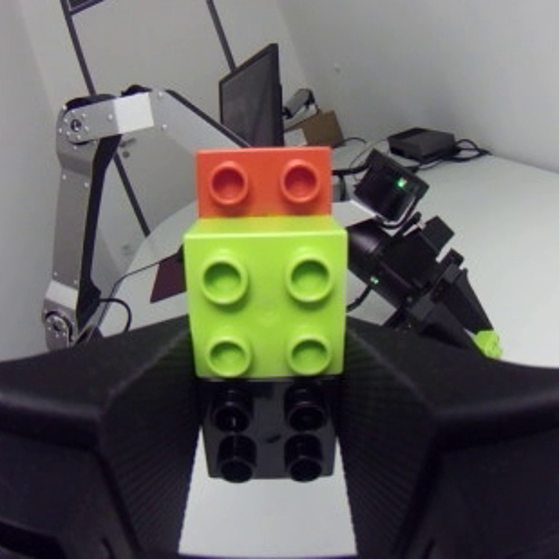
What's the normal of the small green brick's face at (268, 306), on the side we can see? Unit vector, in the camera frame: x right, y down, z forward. [0.01, 0.15, -0.99]
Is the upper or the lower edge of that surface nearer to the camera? Upper.
